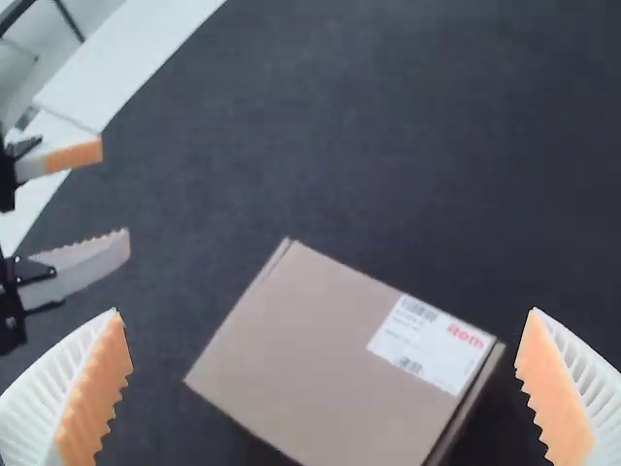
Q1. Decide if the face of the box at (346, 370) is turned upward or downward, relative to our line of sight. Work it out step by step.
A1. Normal (right, down, forward): [-0.24, -0.52, -0.82]
Result: Up.

